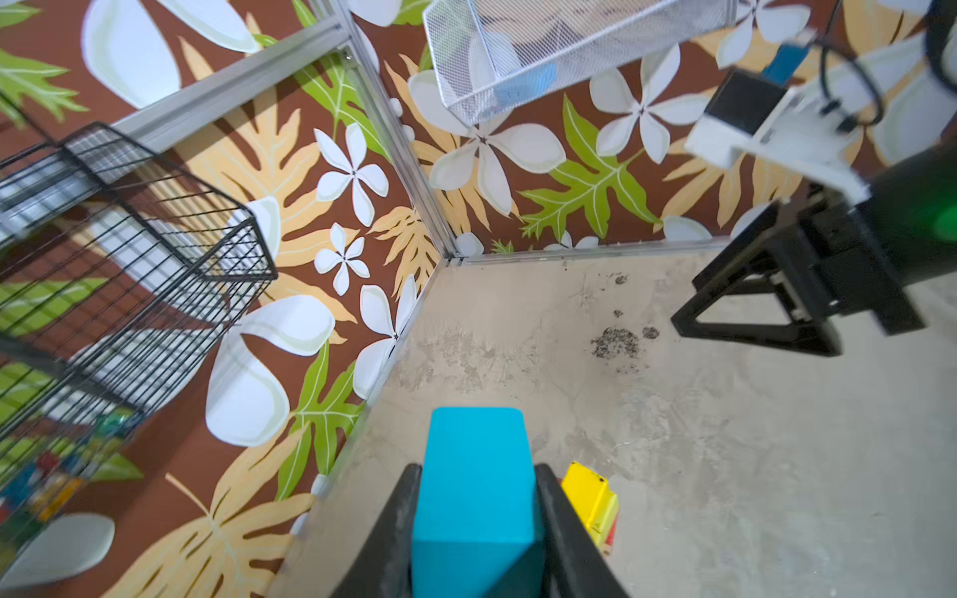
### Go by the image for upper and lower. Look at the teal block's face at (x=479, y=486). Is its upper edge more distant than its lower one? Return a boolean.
true

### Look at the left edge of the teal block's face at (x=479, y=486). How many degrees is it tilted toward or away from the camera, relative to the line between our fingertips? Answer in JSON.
{"direction": "toward", "degrees": 1}

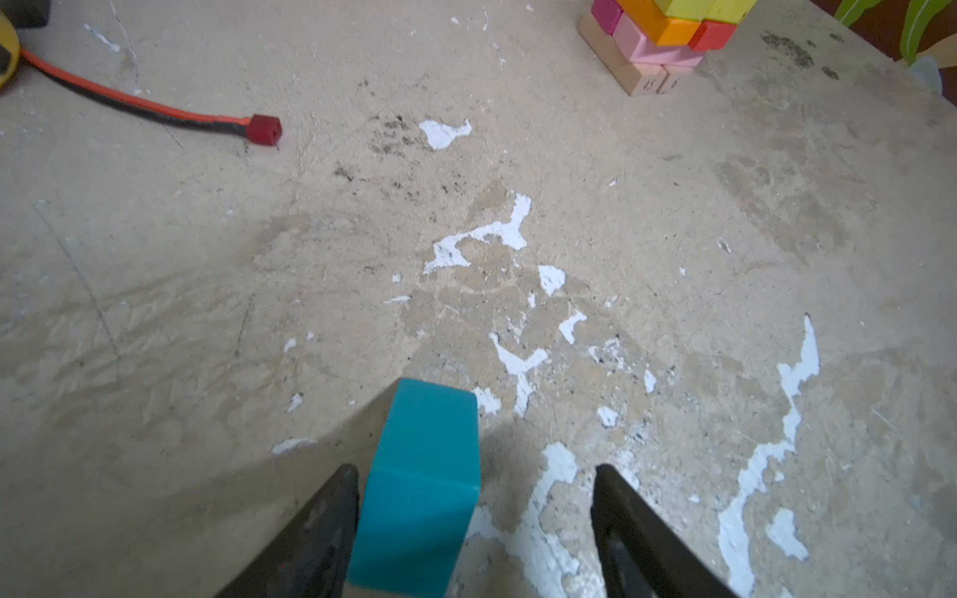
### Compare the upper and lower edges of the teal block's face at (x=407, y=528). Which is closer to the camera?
the upper edge

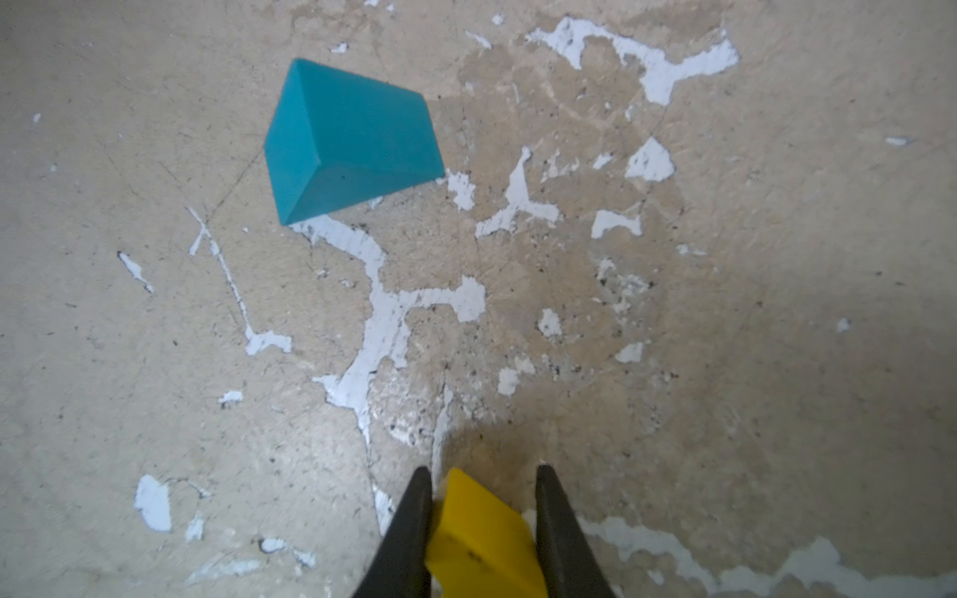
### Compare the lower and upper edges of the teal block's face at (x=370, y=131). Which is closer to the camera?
the lower edge

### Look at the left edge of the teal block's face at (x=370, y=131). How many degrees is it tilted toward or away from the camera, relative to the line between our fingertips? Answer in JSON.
{"direction": "toward", "degrees": 39}

